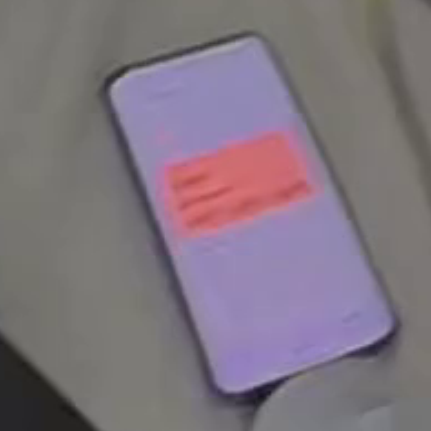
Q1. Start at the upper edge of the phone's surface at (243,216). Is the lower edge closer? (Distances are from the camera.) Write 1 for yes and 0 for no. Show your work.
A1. Normal (right, down, forward): (0.17, -0.47, -0.87)
Result: 1

